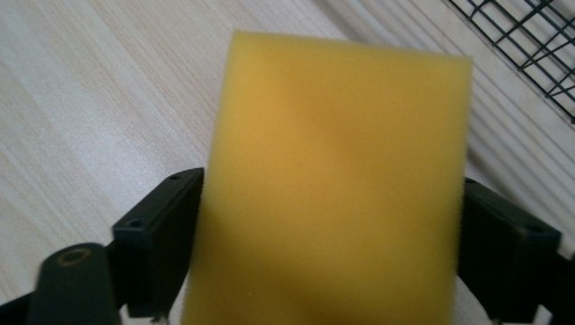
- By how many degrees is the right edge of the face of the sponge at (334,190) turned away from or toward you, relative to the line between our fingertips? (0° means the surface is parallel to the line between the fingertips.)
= 3 degrees toward
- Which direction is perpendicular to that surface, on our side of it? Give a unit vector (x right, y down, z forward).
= x=-0.04, y=-0.02, z=-1.00
